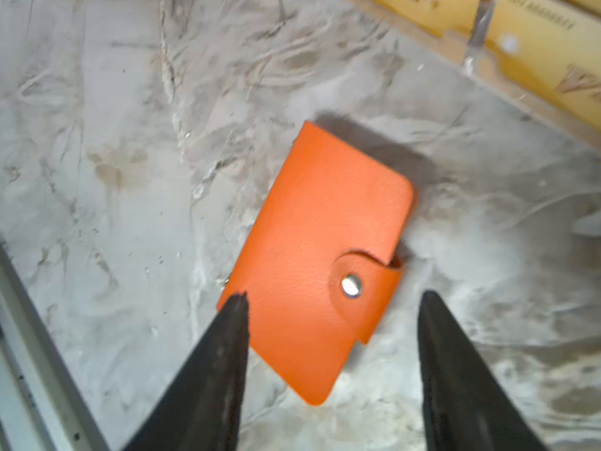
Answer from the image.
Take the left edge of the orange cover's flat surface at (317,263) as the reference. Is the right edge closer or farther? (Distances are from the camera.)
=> closer
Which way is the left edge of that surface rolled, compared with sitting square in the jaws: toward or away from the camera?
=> away from the camera
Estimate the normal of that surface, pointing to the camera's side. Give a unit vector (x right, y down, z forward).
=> (-0.44, 0.05, -0.90)
